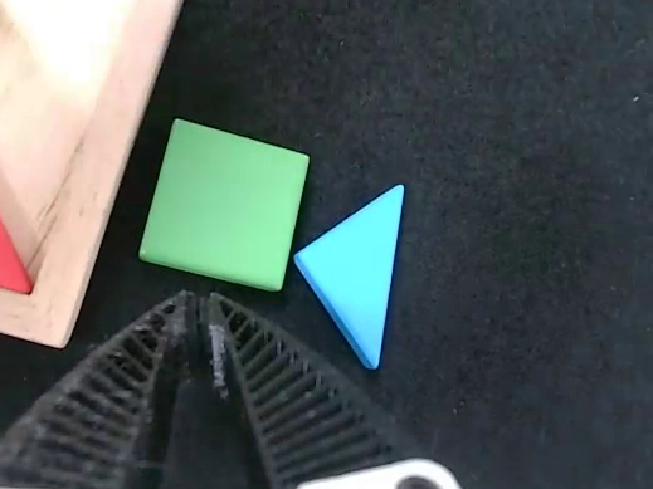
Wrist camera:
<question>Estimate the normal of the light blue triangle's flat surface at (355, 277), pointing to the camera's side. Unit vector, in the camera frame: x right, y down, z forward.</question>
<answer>x=0.27, y=-0.12, z=-0.96</answer>
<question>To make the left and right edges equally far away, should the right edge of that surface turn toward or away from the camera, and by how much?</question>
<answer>Turn it 18° toward the camera.</answer>
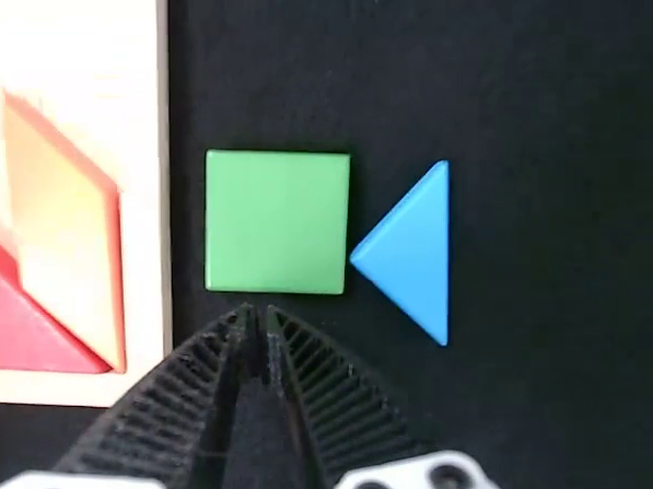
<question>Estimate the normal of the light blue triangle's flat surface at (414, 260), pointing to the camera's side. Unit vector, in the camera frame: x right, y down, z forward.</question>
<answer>x=0.04, y=0.14, z=-0.99</answer>
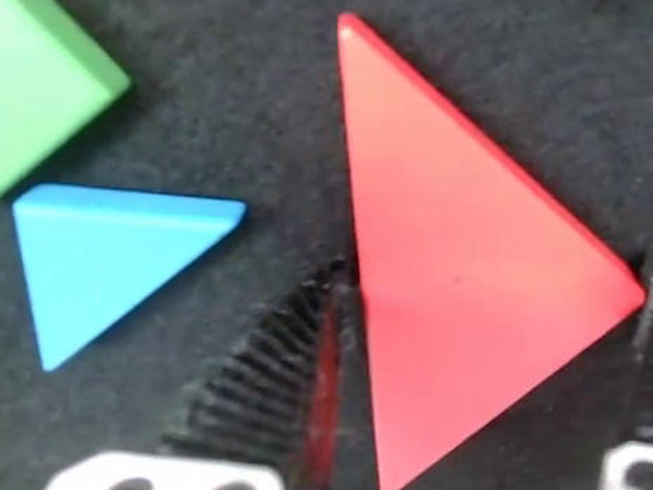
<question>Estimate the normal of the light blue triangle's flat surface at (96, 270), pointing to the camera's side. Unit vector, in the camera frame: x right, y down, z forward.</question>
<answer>x=-0.11, y=0.49, z=-0.86</answer>
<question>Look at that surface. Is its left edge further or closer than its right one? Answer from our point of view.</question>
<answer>Further.</answer>
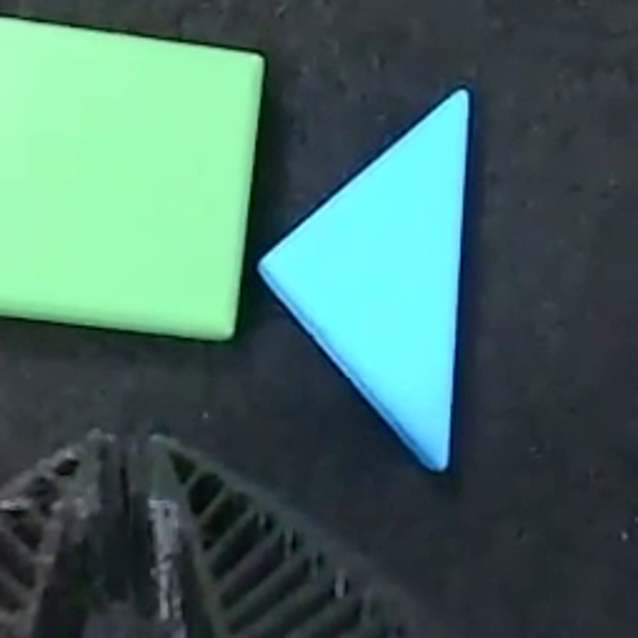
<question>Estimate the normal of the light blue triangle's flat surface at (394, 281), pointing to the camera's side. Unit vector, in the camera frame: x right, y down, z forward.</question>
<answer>x=0.14, y=-0.06, z=-0.99</answer>
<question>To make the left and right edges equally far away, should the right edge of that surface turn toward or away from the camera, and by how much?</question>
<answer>Turn it 12° toward the camera.</answer>
